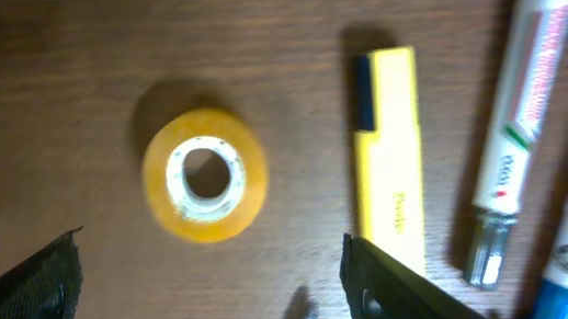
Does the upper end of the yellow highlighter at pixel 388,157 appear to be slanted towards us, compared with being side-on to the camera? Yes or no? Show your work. Ends: upper 383,49; lower 393,272
Axis, lower to upper (right, down, forward): x=-0.09, y=-0.95, z=-0.30
Result: Yes
